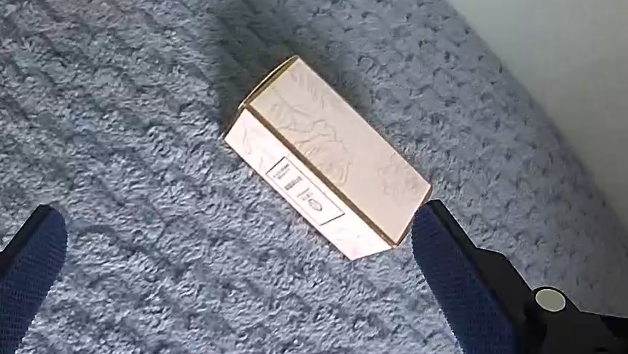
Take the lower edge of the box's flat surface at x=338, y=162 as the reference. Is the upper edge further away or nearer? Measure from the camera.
Further away.
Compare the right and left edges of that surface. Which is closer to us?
The left edge.
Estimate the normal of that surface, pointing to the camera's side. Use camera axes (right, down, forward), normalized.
x=0.40, y=-0.28, z=-0.87
